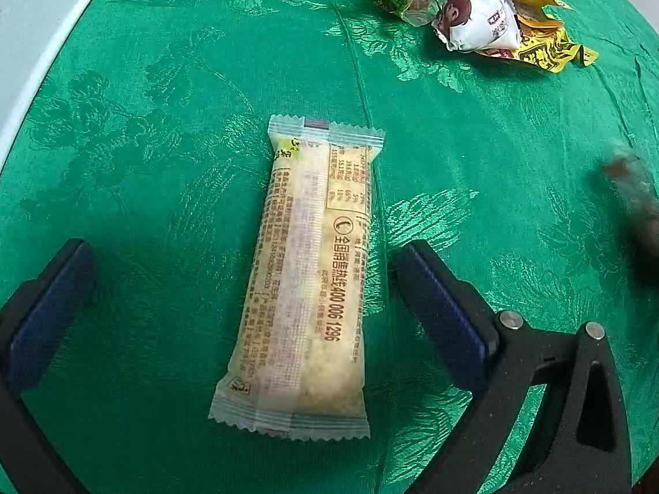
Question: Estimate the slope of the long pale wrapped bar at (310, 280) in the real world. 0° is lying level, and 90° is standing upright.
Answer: 2°

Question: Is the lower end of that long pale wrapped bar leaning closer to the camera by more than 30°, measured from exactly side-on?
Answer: No

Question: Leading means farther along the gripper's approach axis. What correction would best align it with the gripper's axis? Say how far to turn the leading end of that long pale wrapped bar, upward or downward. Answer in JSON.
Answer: {"turn": "down", "degrees": 42}

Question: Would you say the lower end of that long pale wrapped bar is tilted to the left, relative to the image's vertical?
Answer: Yes

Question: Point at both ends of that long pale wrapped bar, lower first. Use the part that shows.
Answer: (278, 437) and (329, 118)

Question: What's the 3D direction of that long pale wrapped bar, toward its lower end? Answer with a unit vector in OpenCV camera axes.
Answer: (-0.10, 0.95, -0.31)

